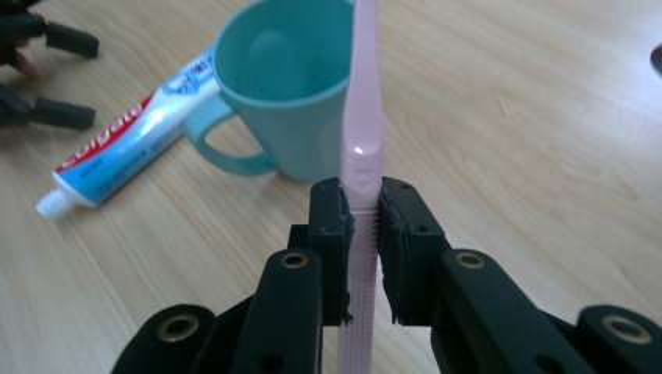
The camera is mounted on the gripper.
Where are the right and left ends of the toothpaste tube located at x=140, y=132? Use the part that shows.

x=221, y=59 and x=45, y=217

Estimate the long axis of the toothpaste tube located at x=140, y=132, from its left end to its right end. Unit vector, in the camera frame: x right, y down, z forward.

x=0.57, y=-0.74, z=0.34

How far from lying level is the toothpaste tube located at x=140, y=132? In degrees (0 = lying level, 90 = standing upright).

3°

